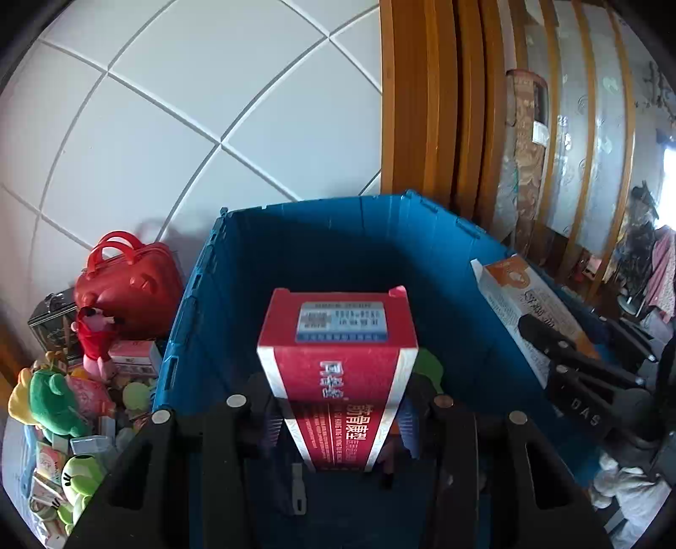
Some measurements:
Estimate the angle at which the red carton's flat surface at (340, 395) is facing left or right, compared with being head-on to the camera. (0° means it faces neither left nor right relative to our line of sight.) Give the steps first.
Normal (right, down, forward): x=0.00, y=0.51, z=-0.86
Result: 0°.
